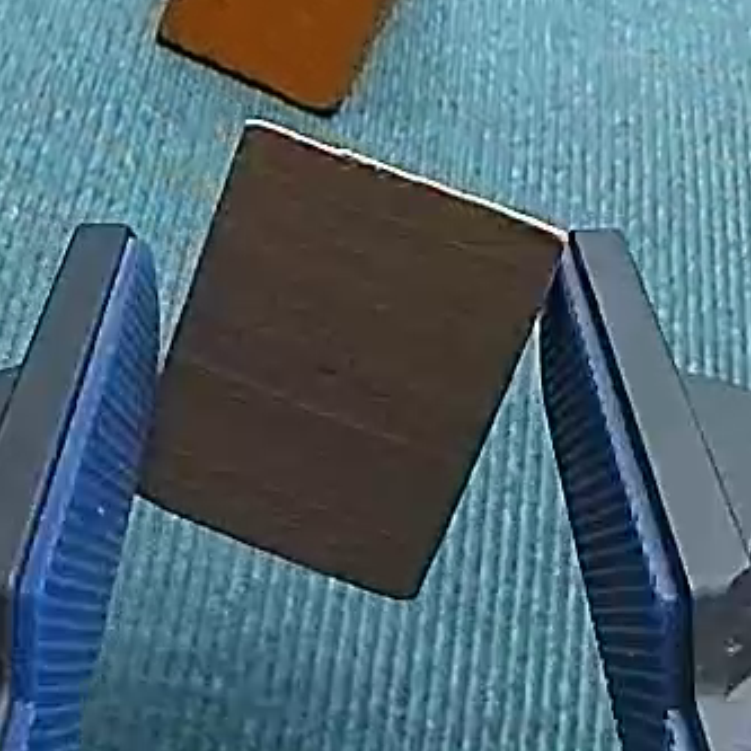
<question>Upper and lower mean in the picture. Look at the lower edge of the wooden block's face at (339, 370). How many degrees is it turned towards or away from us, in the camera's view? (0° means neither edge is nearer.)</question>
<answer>Away by 19°</answer>
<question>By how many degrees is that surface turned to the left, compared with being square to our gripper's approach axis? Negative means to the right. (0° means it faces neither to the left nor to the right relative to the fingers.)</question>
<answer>12</answer>
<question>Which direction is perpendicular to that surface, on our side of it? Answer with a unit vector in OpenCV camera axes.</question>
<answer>x=-0.16, y=0.32, z=-0.93</answer>
